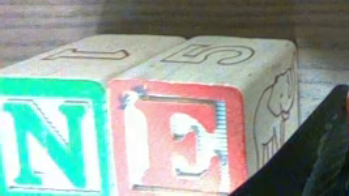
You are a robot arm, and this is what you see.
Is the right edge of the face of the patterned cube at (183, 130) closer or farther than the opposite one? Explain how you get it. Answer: Normal (right, down, forward): [-0.54, 0.38, -0.75]
Result: closer
